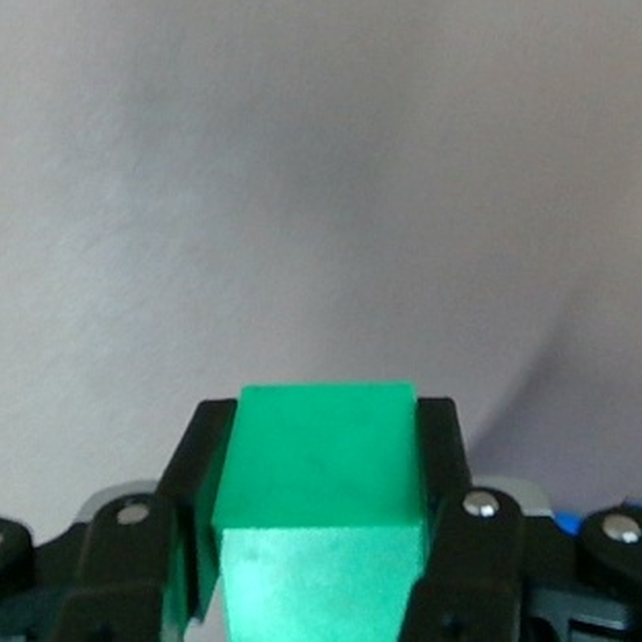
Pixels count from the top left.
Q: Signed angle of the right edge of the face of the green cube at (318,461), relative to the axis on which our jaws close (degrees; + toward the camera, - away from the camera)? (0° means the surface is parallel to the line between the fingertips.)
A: 1
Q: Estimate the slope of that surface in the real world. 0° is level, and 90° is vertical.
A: 85 degrees
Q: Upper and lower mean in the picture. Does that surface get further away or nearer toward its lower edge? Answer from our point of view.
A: nearer
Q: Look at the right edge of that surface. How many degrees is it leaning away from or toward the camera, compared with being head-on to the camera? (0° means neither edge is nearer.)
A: toward the camera by 6 degrees
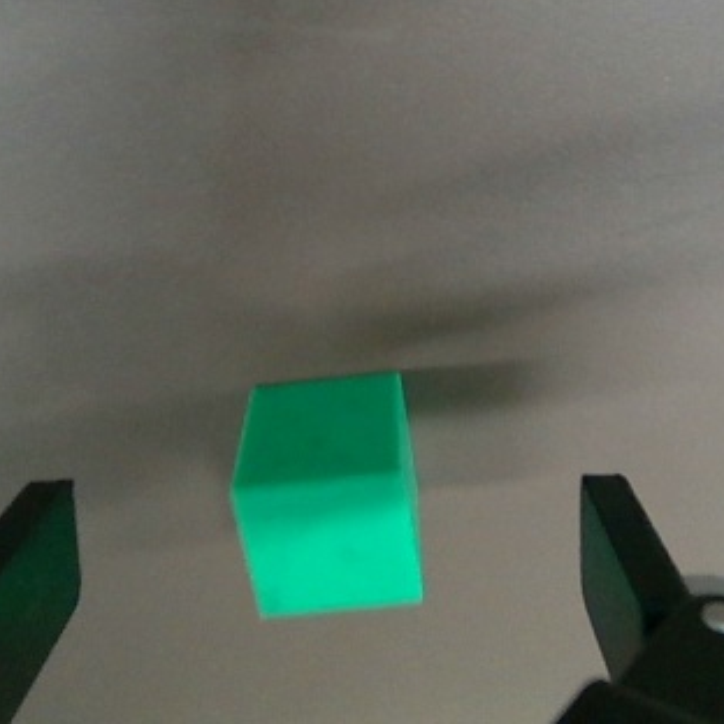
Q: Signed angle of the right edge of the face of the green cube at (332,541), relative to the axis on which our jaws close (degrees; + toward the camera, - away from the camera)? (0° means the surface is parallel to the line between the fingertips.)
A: 4
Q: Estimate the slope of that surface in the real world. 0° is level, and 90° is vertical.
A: 4 degrees
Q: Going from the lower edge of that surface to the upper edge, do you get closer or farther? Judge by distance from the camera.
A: closer
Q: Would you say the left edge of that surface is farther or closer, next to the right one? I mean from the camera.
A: farther
